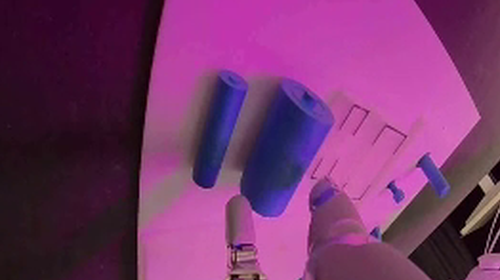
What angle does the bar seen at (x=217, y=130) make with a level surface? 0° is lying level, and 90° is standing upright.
1°
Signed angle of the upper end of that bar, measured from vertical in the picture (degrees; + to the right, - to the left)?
17
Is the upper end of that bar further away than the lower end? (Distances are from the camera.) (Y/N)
N
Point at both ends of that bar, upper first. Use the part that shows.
(x=236, y=74) and (x=200, y=186)
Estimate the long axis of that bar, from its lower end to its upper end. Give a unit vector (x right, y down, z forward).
[0.39, -0.79, -0.48]
